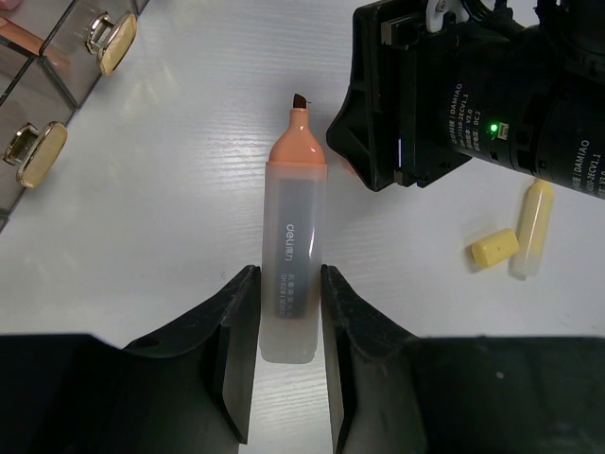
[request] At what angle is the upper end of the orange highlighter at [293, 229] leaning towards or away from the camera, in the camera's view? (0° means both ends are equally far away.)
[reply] 6° towards
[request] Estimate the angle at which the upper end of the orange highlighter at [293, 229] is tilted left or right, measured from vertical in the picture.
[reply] 3° right
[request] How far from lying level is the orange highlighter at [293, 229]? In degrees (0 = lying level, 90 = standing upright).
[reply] 11°
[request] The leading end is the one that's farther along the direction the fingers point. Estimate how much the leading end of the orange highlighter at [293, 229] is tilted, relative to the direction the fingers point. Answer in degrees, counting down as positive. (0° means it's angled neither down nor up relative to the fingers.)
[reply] -44
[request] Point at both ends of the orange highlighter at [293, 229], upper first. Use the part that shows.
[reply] [299, 95] and [287, 363]
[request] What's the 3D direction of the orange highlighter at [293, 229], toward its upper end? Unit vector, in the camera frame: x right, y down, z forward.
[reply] [0.05, -1.00, -0.08]
